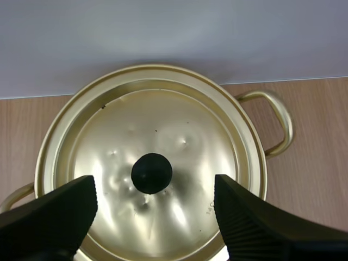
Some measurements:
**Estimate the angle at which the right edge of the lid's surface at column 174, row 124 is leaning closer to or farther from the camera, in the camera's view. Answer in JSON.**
{"direction": "none", "degrees": 0}

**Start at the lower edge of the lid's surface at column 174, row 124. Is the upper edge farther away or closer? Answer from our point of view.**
farther away

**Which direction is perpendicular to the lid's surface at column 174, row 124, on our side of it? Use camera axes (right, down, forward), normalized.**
(0.00, -0.14, -0.99)

